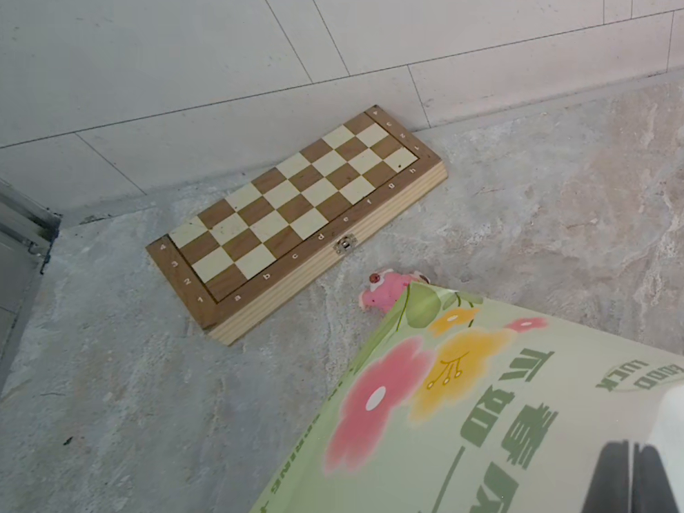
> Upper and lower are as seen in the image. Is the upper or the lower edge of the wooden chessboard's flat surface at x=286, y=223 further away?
Upper.
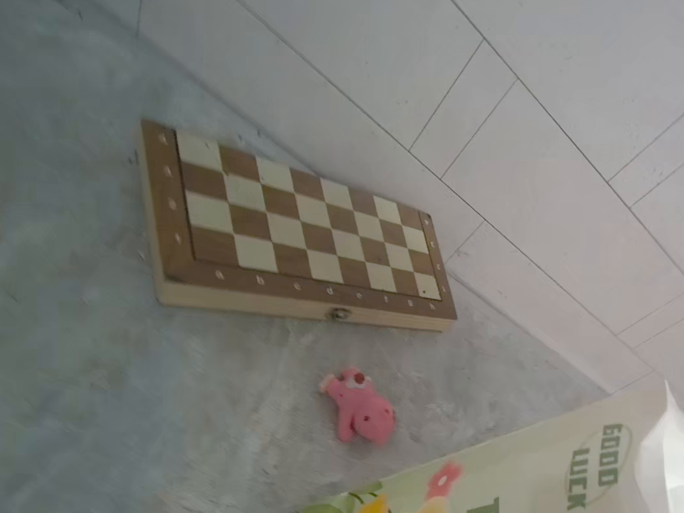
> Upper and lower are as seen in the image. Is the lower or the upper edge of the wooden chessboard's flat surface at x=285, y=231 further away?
Upper.
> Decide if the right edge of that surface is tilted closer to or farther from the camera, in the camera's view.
Farther.
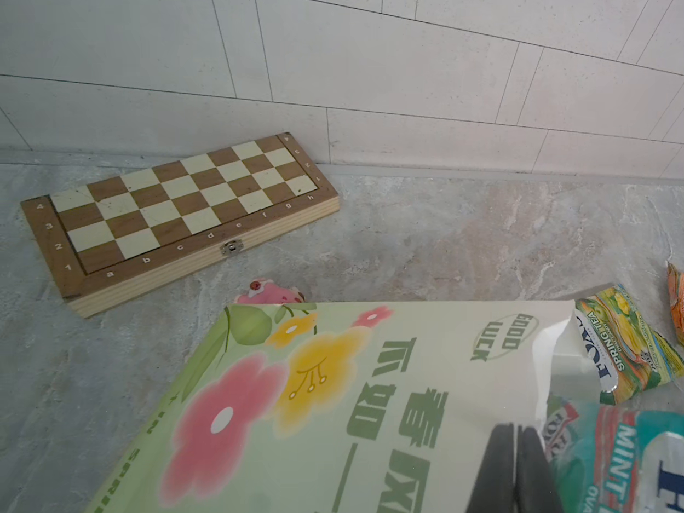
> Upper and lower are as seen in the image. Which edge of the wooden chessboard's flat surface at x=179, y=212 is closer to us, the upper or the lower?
Lower.
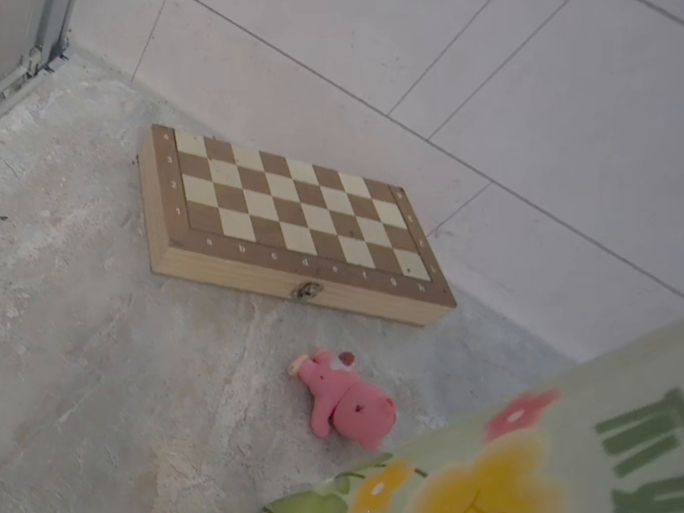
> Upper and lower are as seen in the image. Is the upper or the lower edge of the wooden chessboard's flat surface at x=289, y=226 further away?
Upper.
